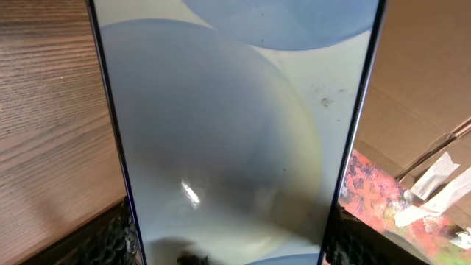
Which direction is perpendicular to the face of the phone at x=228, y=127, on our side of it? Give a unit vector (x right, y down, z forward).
x=0.02, y=0.39, z=-0.92
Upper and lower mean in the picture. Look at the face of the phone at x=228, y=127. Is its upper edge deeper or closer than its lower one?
closer
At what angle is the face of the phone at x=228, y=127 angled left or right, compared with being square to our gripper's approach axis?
1° right
